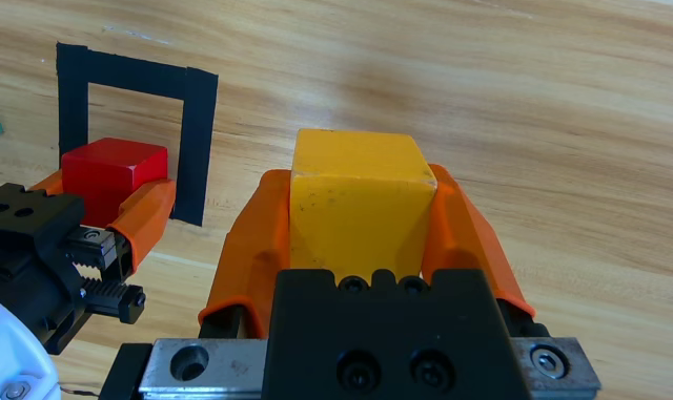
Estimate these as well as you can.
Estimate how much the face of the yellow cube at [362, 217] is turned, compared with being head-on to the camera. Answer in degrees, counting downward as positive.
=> 32
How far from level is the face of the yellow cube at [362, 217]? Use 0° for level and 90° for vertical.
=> 10 degrees
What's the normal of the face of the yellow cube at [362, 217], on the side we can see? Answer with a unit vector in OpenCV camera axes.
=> (0.03, 0.50, -0.87)
